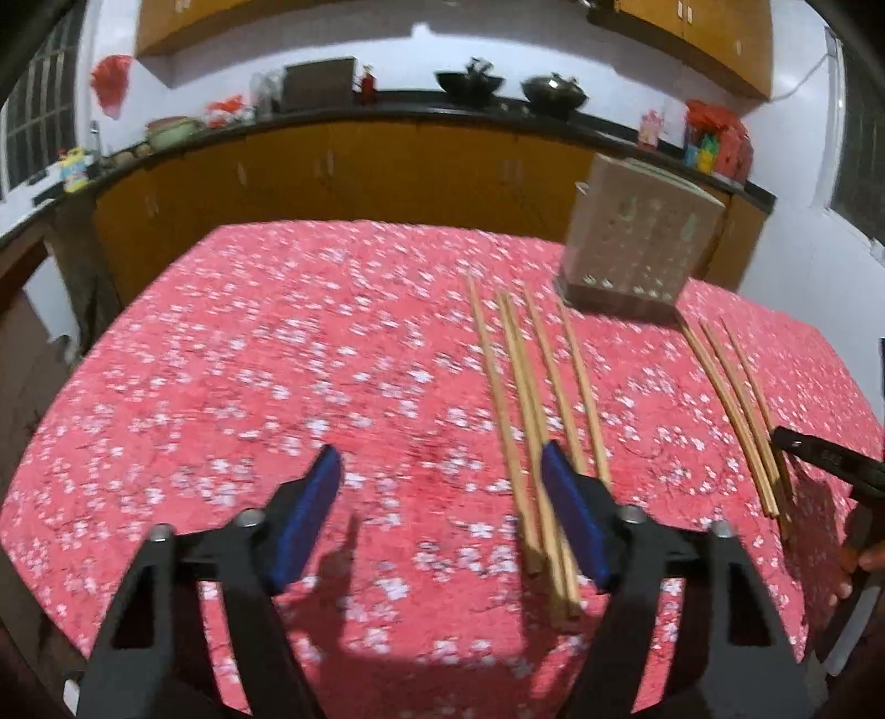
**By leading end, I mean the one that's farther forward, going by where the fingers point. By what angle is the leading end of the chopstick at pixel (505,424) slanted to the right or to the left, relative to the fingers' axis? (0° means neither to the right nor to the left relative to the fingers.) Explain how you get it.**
Ends: upper (467,274); lower (535,574)
Axis, lower to upper (right, down, forward): [-0.07, -0.68, 0.72]
Fingers: [-0.01, -0.27, 0.96]
Result: 4 degrees to the left

